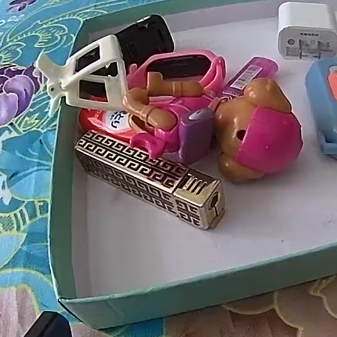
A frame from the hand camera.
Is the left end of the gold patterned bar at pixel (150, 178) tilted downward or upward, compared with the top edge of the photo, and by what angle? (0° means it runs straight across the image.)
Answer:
25° upward.
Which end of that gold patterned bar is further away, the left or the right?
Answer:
The left end.
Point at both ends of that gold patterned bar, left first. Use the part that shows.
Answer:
(76, 144) and (224, 212)
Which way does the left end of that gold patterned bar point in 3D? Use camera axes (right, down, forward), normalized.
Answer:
x=-0.80, y=-0.35, z=0.49
